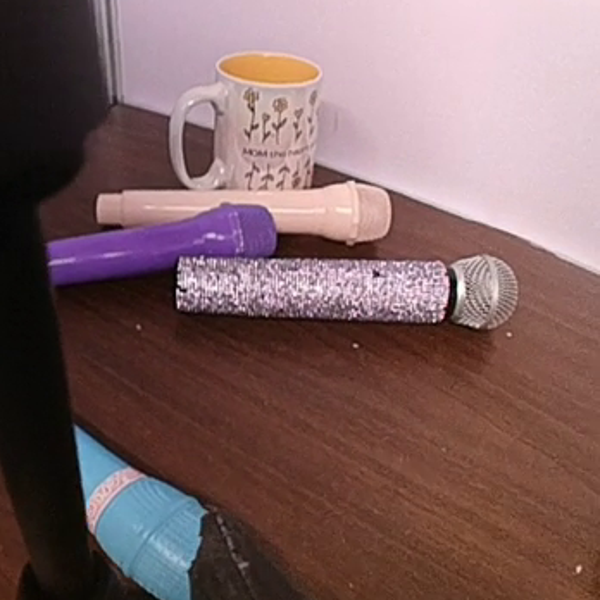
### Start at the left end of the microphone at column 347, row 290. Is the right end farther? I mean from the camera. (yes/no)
yes

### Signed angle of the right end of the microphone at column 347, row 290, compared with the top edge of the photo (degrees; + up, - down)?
-1

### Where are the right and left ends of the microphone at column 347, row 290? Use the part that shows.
column 518, row 291 and column 177, row 286

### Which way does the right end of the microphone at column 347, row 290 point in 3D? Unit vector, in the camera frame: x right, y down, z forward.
[0.99, 0.03, 0.11]

